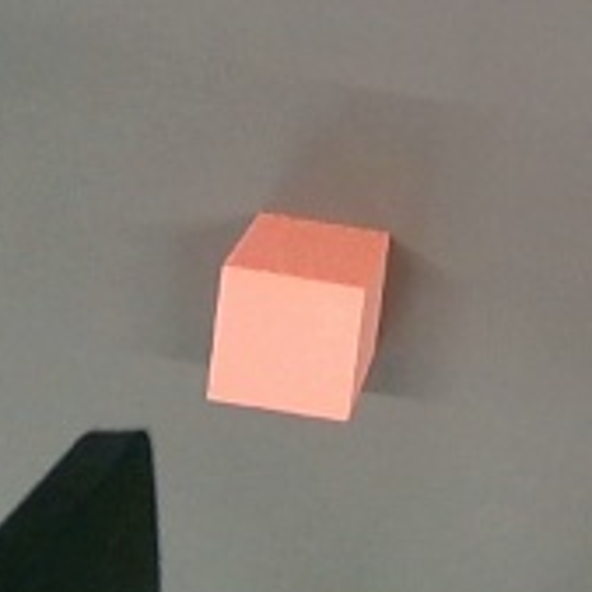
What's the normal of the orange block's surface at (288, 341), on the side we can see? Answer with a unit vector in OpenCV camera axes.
(-0.21, 0.39, -0.90)
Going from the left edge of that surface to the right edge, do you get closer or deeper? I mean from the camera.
closer
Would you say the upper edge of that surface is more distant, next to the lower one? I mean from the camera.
no
